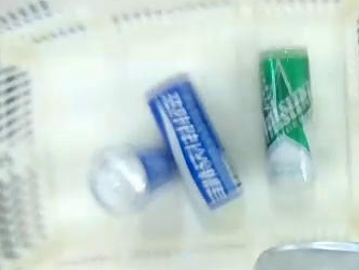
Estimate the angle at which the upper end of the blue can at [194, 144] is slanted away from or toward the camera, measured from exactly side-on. 7° away
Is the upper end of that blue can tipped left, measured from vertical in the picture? yes
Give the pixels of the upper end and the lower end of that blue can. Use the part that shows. [165, 81] and [223, 205]
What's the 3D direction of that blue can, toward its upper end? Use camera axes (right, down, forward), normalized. (-0.43, -0.89, 0.16)
